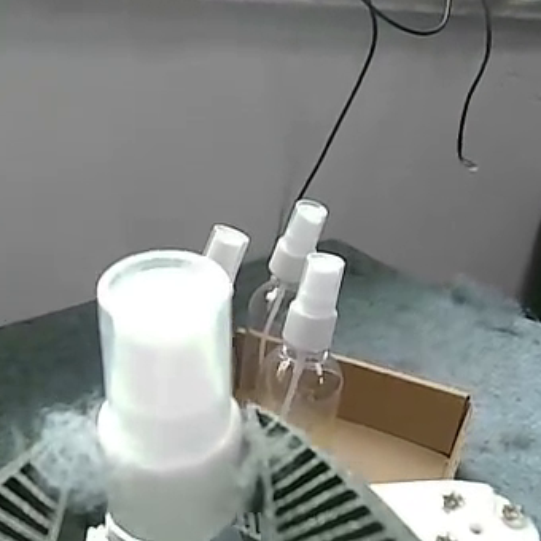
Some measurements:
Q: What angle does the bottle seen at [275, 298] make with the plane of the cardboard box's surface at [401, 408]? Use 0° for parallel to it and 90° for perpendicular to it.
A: 4 degrees
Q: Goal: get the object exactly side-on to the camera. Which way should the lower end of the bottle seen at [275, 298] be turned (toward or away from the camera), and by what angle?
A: Turn it toward the camera by 27 degrees
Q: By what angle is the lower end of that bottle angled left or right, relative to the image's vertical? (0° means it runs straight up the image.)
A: Left by 21 degrees
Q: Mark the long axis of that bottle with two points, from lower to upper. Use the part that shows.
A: [239, 392] and [313, 200]
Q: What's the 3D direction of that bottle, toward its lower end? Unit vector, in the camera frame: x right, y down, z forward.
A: [-0.31, 0.85, 0.42]
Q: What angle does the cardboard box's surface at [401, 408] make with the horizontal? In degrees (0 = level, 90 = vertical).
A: 86 degrees
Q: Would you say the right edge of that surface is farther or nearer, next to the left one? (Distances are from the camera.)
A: Nearer
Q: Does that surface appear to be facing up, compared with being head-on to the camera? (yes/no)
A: No
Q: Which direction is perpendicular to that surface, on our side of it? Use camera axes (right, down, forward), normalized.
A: [-0.35, 0.23, -0.91]
